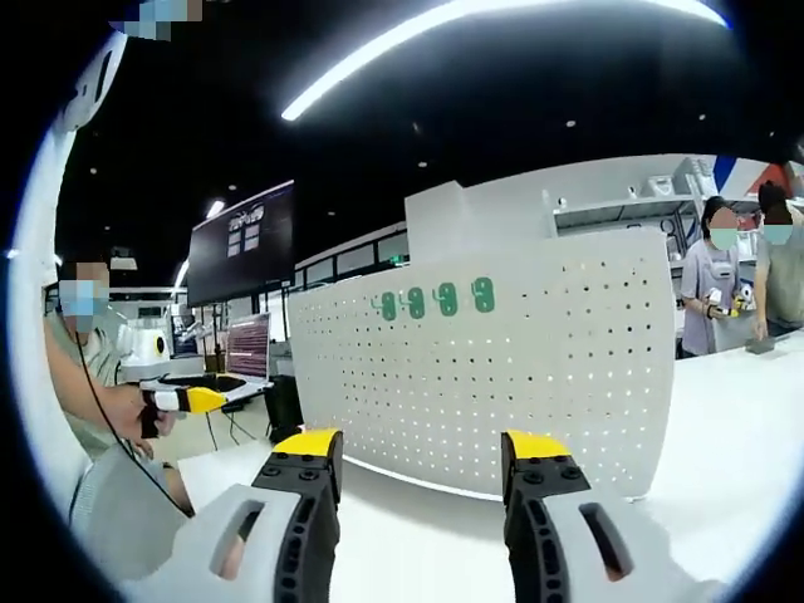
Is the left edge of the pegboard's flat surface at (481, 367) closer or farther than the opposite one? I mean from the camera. Farther
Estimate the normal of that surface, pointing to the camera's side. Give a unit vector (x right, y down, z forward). (-0.58, 0.01, -0.81)
